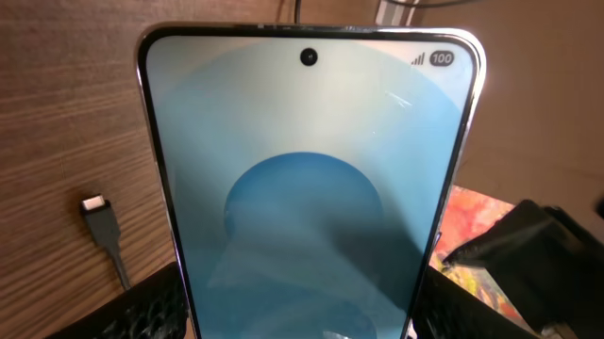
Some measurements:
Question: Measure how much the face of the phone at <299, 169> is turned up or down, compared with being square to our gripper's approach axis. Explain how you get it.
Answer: Normal (right, down, forward): x=0.02, y=0.38, z=-0.92
Fingers: x=0.00, y=-0.44, z=0.90
Result: 3° up

